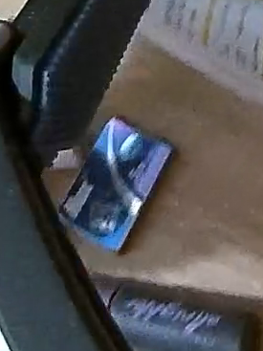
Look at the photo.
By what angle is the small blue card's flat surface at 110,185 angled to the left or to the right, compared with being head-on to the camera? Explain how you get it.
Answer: Normal (right, down, forward): [-0.30, -0.16, -0.94]
Result: left by 19°
